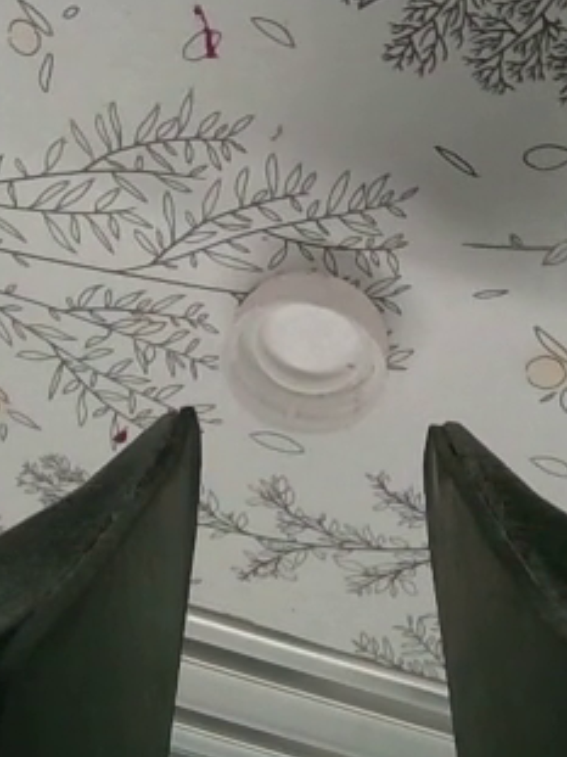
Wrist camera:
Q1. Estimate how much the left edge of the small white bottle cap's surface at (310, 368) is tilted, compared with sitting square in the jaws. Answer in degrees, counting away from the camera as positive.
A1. 7

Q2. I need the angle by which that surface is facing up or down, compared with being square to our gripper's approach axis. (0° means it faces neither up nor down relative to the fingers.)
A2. 15° up.

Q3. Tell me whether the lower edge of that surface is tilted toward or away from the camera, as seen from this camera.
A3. Away.

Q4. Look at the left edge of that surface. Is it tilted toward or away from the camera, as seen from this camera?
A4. Away.

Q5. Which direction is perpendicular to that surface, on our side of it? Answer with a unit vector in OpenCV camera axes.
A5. x=-0.16, y=0.62, z=-0.77

